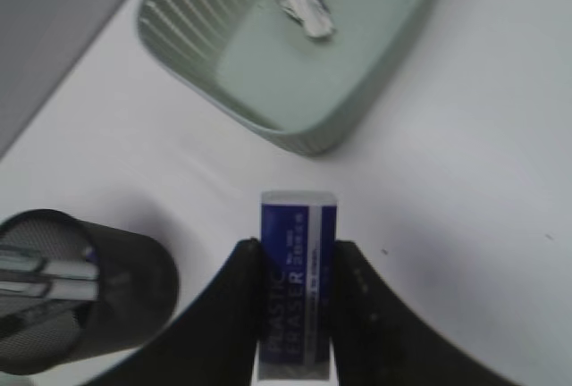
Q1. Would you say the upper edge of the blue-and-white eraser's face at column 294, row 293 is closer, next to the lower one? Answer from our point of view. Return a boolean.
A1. True

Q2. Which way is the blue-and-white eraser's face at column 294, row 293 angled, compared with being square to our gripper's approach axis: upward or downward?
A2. Up.

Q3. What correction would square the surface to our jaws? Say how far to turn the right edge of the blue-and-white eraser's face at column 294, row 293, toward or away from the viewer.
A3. Turn it toward the viewer by 2 degrees.

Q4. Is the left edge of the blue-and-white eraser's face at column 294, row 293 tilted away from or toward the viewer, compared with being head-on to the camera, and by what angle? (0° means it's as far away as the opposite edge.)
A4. Toward by 3 degrees.

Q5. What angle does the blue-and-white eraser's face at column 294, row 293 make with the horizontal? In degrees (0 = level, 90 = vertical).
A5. 25 degrees.

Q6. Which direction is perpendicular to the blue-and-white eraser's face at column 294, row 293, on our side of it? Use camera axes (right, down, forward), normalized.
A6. [0.02, 0.21, -0.98]

